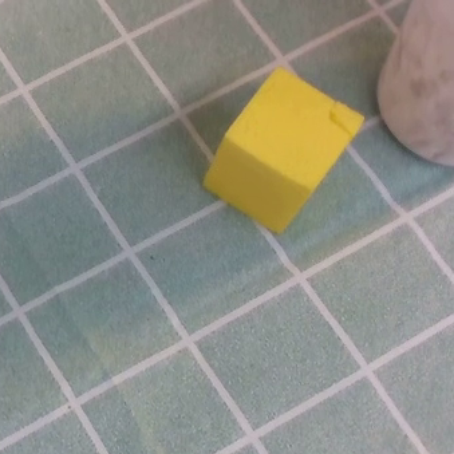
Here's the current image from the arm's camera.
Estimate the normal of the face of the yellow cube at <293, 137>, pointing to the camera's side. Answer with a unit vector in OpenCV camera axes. x=0.22, y=-0.40, z=-0.89
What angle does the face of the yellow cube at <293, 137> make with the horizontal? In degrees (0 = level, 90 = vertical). 1°
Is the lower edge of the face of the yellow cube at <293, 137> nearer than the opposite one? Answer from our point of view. Yep
